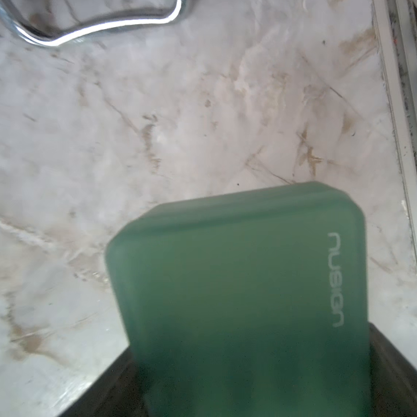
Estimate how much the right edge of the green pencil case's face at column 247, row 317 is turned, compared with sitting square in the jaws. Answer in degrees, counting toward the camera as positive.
-2
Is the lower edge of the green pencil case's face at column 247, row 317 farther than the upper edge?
yep
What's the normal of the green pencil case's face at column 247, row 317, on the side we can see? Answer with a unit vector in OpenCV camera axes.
x=-0.18, y=0.23, z=-0.96
